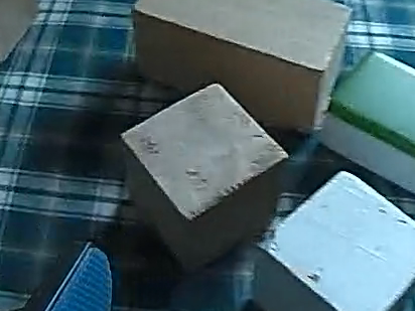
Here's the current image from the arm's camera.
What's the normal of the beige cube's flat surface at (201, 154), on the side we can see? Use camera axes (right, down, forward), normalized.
x=-0.03, y=-0.58, z=-0.81
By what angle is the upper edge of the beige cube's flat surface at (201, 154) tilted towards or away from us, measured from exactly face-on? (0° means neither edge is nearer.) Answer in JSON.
{"direction": "away", "degrees": 36}
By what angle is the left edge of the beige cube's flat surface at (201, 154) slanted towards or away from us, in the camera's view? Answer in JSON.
{"direction": "away", "degrees": 2}
